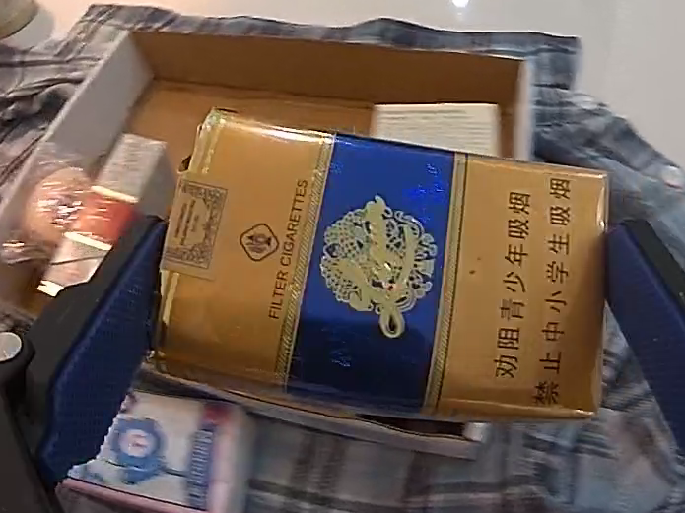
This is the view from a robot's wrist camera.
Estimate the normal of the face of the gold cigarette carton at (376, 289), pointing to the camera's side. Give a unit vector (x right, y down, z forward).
x=0.02, y=-0.17, z=-0.99
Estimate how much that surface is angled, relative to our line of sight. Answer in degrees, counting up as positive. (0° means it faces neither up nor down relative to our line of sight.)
6
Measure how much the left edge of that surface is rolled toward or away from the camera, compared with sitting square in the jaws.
toward by 4 degrees
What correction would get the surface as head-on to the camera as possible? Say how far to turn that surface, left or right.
turn it left by 4 degrees
